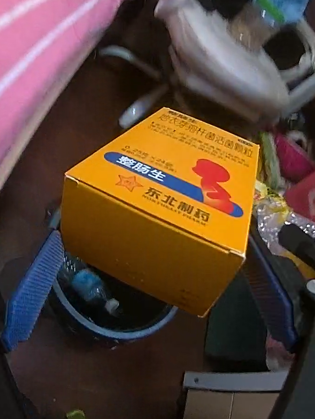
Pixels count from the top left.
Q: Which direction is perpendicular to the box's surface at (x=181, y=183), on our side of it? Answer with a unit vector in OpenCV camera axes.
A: (0.24, -0.74, -0.63)
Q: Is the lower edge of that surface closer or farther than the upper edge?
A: closer
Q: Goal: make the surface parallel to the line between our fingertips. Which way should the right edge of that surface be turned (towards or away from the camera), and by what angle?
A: turn it 13 degrees towards the camera
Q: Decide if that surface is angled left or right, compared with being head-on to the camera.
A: right
